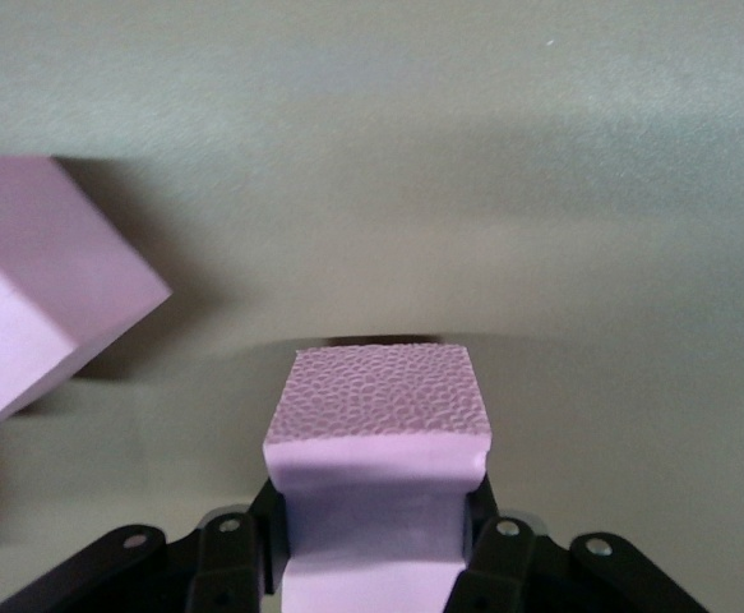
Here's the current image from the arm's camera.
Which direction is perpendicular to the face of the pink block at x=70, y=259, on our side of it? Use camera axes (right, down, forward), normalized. (0.81, -0.55, -0.21)
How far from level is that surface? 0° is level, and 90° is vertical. 90 degrees.
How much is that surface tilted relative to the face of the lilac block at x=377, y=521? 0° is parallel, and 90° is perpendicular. 89 degrees.
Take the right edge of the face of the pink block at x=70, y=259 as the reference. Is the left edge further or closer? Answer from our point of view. Closer.
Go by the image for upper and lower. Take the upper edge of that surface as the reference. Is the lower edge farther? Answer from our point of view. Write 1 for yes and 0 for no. 0
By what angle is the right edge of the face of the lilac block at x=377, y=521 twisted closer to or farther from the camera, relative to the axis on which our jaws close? 2 degrees farther.
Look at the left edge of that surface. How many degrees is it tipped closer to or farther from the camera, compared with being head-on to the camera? 2 degrees farther.
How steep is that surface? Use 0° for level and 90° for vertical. 1 degree.
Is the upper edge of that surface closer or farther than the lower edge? Closer.
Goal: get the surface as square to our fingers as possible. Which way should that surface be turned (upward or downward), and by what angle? Turn it 12 degrees up.
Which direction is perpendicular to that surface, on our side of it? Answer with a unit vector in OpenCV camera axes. (-0.04, 0.28, -0.96)
